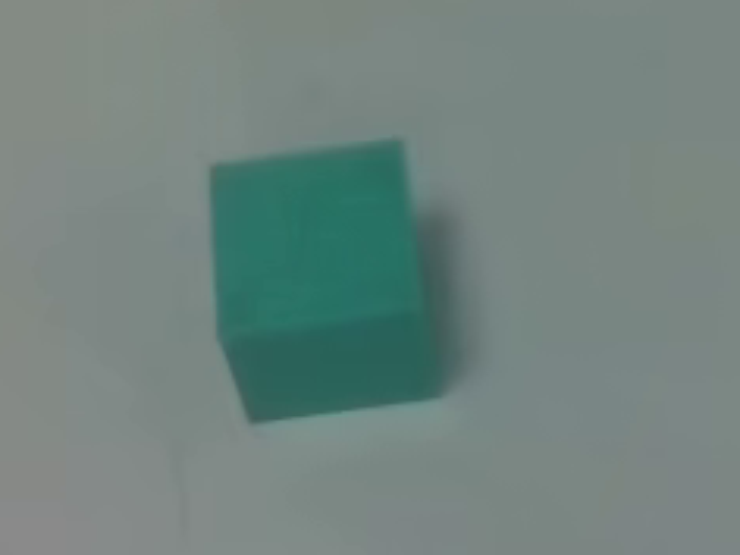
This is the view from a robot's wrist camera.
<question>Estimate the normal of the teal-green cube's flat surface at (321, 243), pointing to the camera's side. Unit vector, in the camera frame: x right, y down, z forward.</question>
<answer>[-0.08, -0.43, -0.90]</answer>
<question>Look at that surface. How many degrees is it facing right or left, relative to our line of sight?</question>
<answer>left by 7 degrees</answer>
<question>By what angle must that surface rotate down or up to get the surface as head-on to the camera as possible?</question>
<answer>turn it down by 27 degrees</answer>
